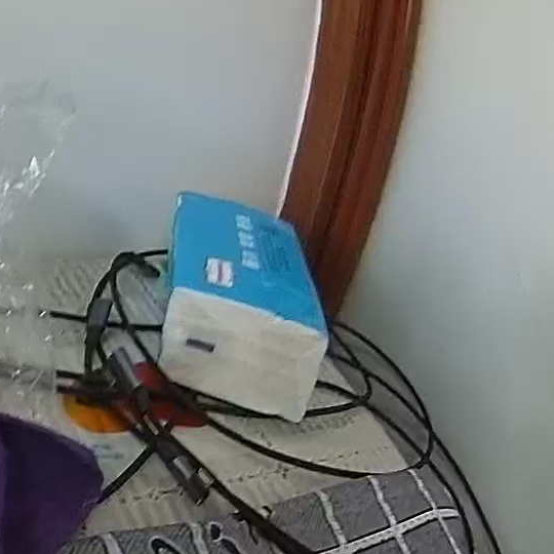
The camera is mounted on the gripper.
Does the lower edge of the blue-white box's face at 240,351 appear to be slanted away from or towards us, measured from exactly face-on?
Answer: away
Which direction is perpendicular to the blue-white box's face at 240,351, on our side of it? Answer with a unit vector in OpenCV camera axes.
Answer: [0.10, 0.39, -0.91]
